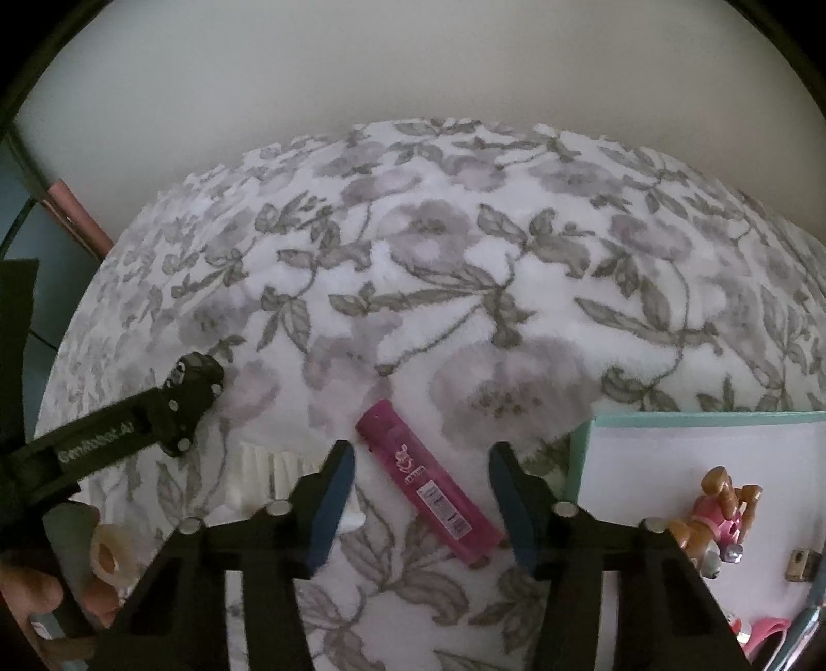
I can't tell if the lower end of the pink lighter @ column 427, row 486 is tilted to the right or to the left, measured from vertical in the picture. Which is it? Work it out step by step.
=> Ends: lower column 490, row 559; upper column 367, row 409
Result: right
